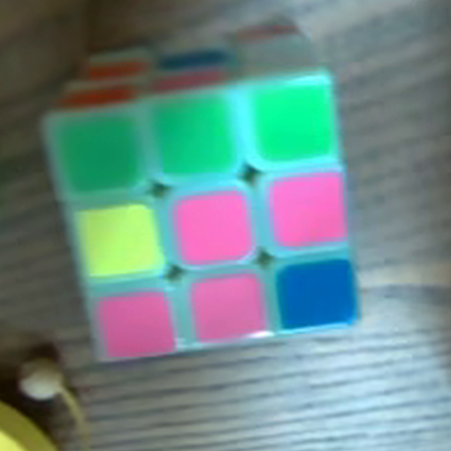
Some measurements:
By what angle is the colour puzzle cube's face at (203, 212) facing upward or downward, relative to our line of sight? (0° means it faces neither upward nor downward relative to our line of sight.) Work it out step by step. Normal (right, down, forward): [0.02, 0.41, -0.91]
Result: 23° down
